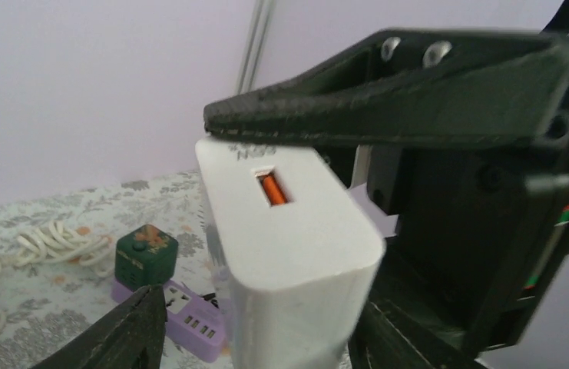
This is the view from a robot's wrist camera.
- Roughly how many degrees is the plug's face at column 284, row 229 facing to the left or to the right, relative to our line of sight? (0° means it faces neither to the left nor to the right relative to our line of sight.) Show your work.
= Normal (right, down, forward): x=0.01, y=-0.76, z=-0.65
Result: 1 deg right.
